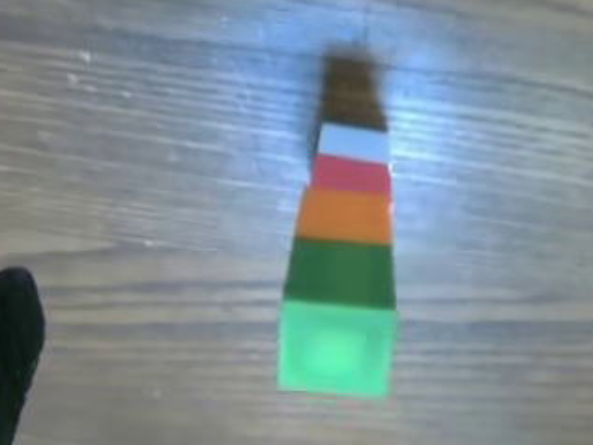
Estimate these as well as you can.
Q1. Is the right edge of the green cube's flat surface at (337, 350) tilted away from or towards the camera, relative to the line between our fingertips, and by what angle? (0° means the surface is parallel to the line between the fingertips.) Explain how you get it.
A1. Normal (right, down, forward): (-0.12, 0.45, -0.88)
Line between the fingertips: (1.00, 0.03, -0.06)
Result: Towards the camera by 3°.

